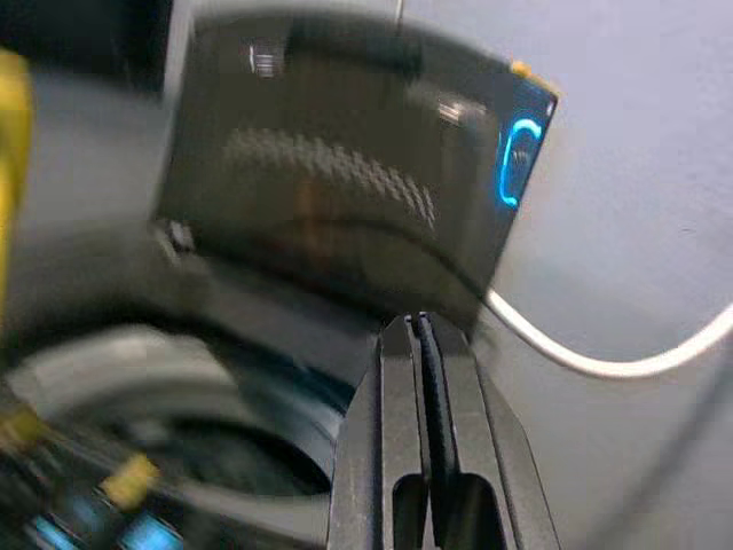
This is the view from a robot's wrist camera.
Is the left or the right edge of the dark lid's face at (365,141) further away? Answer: the left edge
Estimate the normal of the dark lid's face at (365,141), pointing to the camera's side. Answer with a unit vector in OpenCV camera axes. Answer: [-0.34, 0.18, -0.92]
